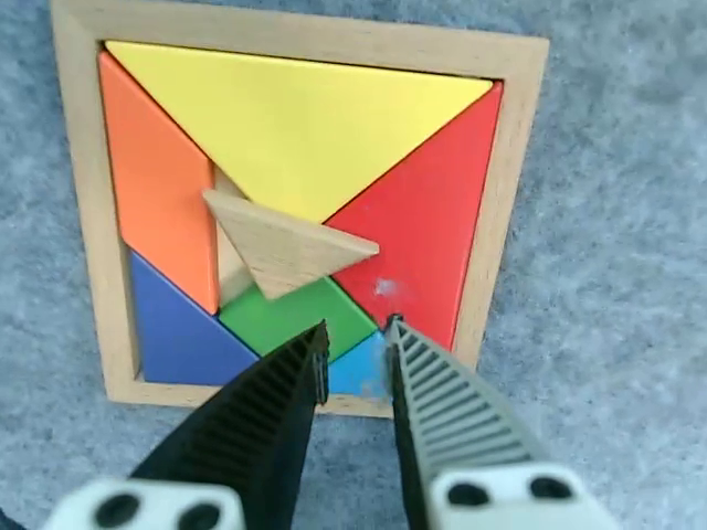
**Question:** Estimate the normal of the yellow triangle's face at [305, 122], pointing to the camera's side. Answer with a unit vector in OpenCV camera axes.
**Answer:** [0.05, 0.35, -0.94]

